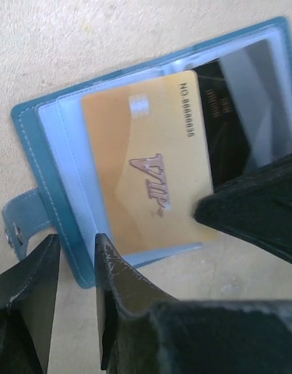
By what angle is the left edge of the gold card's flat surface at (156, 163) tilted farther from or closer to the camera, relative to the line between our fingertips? 7° closer to the camera
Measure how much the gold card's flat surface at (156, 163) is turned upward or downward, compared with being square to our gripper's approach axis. 37° upward
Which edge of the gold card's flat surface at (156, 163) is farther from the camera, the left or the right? the right edge
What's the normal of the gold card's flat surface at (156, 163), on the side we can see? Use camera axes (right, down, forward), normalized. [0.30, 0.17, -0.94]
